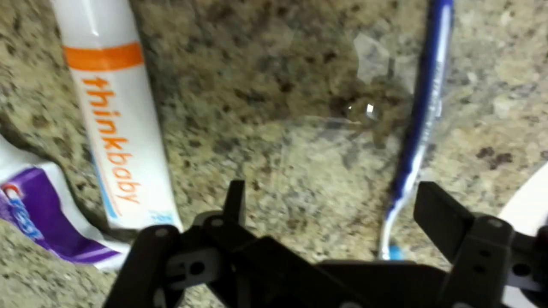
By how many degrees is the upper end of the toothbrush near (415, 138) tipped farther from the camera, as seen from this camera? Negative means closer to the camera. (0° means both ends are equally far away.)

-23

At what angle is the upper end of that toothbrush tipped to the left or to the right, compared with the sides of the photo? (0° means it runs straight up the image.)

16 deg right

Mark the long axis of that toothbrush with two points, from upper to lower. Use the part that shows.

(454, 0) and (380, 259)

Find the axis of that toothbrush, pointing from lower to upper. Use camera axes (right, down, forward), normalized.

(0.06, -0.89, -0.45)

